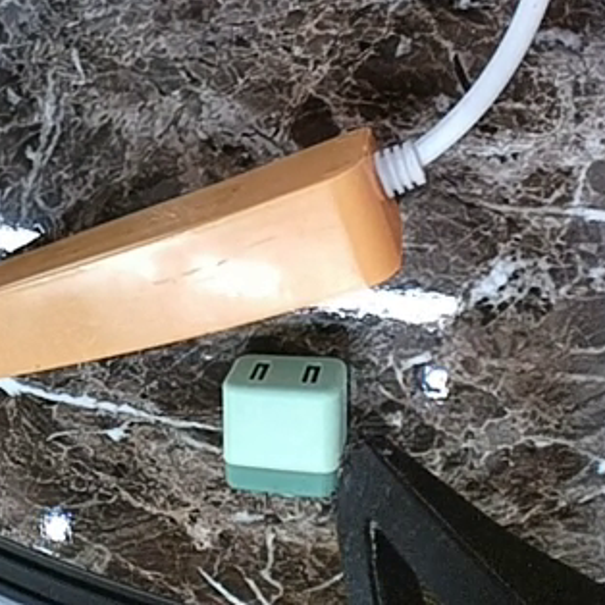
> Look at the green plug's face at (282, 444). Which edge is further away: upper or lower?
lower
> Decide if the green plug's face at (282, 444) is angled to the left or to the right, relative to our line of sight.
left
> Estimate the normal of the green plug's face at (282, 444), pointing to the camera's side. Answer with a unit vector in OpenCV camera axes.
[-0.17, 0.37, -0.91]
